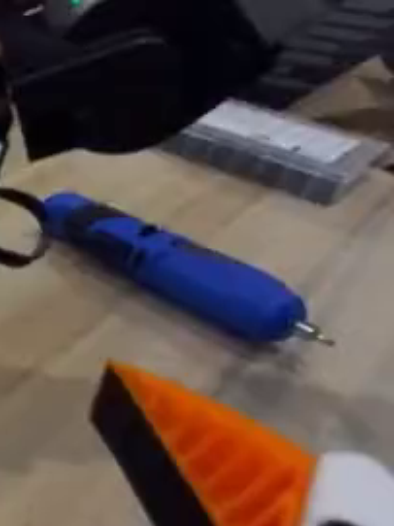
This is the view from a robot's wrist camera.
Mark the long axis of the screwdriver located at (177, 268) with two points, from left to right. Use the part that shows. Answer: (45, 201) and (330, 347)
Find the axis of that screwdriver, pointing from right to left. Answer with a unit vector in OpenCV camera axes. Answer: [-0.81, -0.48, 0.33]
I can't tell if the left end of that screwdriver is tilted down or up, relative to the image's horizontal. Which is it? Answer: Up.
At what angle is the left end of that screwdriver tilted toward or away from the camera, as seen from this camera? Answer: 21 deg away.
